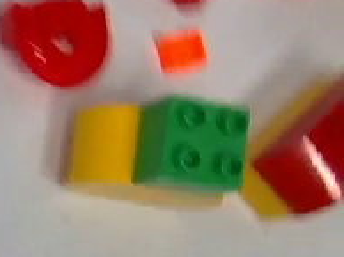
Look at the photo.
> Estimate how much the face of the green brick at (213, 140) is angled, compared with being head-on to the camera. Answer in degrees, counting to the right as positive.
34
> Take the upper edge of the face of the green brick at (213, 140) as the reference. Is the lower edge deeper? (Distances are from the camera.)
No.
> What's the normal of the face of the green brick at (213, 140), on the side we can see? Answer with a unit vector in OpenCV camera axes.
[0.51, -0.20, -0.83]
